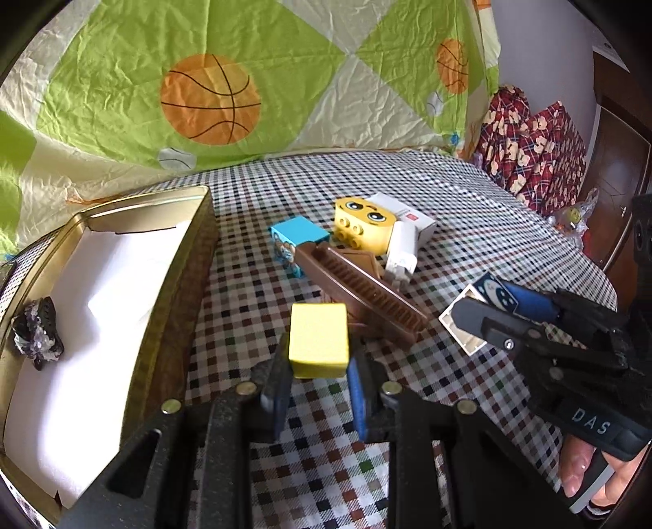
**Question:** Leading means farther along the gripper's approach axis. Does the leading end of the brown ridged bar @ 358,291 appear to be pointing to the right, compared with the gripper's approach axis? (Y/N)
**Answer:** N

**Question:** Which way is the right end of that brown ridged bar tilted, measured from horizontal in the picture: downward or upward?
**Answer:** Down

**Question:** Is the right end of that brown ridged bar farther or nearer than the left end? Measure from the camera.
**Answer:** Nearer

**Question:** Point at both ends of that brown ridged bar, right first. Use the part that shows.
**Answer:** 418,338 and 298,244

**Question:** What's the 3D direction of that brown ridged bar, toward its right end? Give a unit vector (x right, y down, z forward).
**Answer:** x=0.69, y=0.53, z=-0.49

